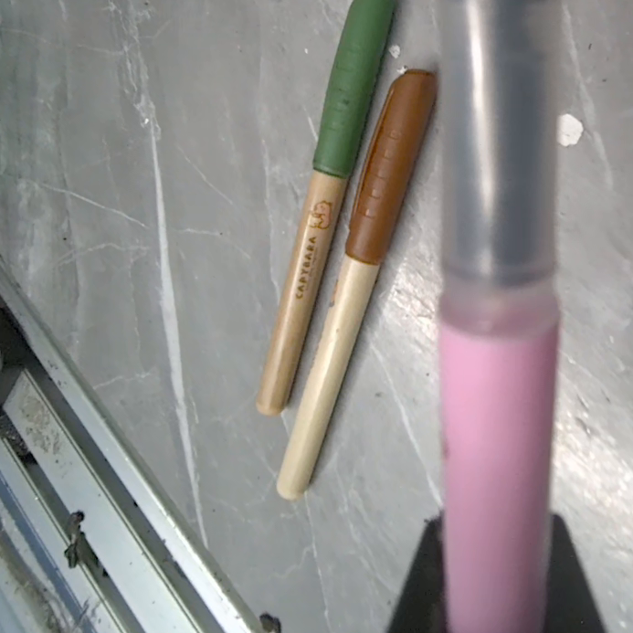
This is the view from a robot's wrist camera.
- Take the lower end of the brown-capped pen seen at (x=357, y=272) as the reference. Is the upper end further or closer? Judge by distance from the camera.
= closer
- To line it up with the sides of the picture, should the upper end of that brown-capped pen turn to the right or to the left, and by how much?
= turn it 17° left
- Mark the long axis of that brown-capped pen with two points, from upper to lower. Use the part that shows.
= (x=420, y=69) and (x=288, y=499)
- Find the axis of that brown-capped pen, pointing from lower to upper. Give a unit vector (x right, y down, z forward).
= (0.26, -0.89, -0.36)
